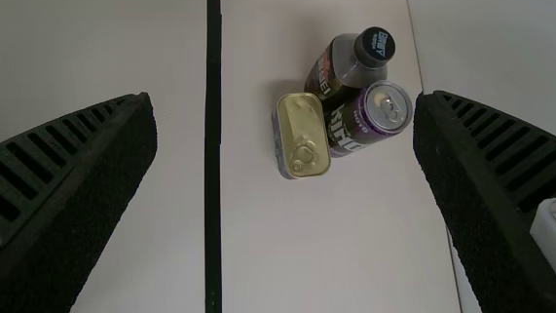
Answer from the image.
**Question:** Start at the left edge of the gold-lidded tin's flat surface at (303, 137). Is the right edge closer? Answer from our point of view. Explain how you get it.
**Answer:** Normal (right, down, forward): x=0.16, y=-0.11, z=-0.98
Result: No

